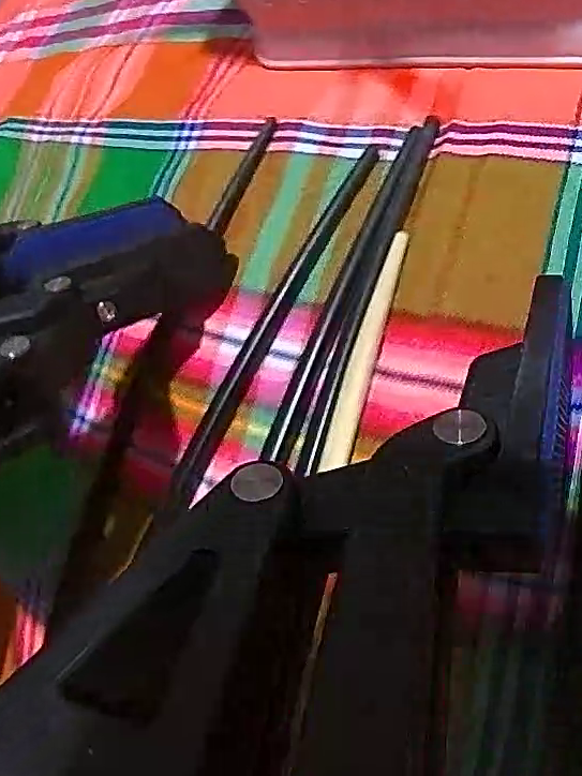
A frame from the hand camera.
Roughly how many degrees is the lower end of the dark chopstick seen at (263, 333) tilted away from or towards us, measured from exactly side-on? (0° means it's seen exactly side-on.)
0 degrees
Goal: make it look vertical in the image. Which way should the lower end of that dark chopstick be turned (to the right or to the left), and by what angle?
turn it 29 degrees to the right
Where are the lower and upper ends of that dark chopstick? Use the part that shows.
(165, 521) and (376, 149)
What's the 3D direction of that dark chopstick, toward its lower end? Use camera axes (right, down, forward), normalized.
[-0.50, 0.87, 0.05]
